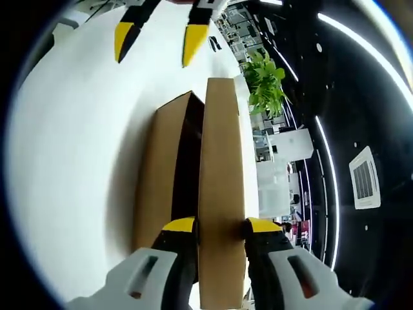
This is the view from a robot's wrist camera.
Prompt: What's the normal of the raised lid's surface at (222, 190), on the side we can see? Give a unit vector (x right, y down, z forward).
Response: [-0.03, -0.46, -0.88]

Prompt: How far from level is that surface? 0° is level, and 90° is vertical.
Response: 59°

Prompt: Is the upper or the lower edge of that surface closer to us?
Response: the lower edge

